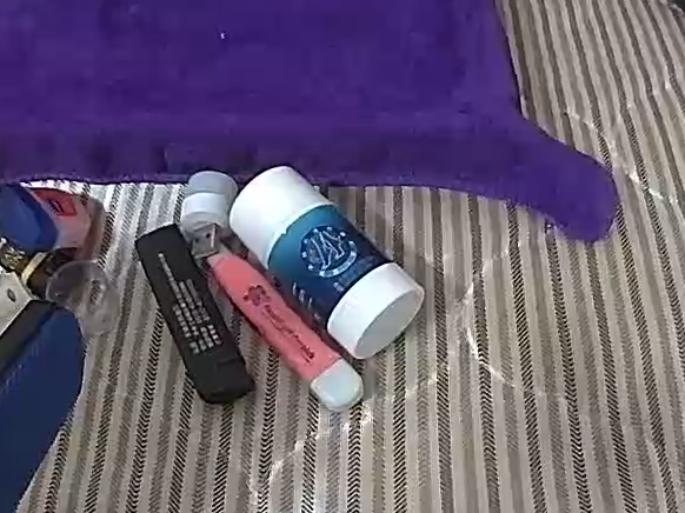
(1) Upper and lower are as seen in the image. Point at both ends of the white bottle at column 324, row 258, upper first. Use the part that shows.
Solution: column 249, row 182 and column 400, row 333
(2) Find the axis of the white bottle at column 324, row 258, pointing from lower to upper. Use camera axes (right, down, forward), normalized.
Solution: x=-0.66, y=-0.65, z=0.38
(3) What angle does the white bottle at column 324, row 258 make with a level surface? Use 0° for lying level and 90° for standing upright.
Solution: 2 degrees
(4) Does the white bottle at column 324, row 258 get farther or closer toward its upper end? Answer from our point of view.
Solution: farther
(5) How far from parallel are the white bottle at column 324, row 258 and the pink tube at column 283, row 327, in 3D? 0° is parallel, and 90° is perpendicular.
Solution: 2 degrees
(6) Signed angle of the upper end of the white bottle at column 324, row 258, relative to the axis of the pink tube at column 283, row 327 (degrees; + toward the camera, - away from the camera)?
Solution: 2
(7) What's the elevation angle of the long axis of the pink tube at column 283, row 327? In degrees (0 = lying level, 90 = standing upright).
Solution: 0 degrees
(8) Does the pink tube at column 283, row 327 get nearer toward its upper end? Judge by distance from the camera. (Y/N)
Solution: N
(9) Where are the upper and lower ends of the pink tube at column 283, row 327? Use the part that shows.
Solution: column 213, row 251 and column 355, row 402
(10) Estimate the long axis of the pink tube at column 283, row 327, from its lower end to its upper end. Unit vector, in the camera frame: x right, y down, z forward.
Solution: x=-0.66, y=-0.63, z=0.42
